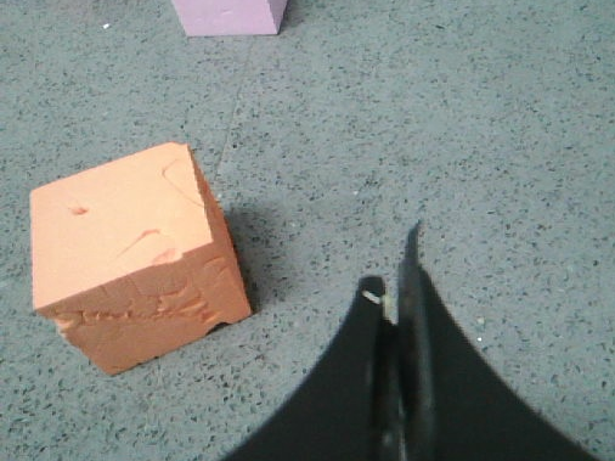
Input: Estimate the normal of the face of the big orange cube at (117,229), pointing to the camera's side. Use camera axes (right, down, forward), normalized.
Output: (-0.17, -0.57, -0.81)
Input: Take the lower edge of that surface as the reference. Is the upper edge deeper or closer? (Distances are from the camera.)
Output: Deeper
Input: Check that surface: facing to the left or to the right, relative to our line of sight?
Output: Left
